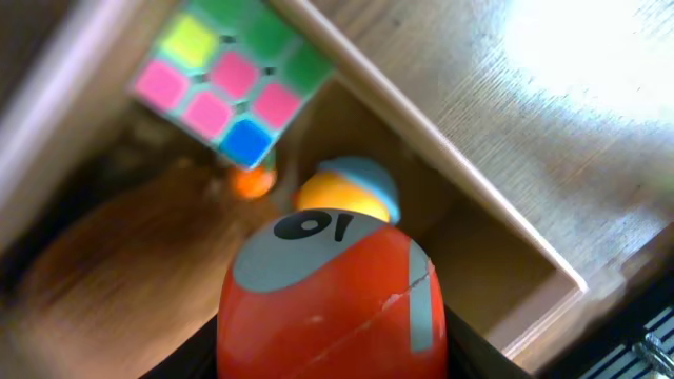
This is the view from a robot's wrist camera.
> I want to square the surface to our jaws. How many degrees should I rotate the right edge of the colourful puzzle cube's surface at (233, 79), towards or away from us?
Turn it 7 deg towards us
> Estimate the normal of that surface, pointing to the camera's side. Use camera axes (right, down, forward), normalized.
x=0.11, y=0.34, z=-0.93
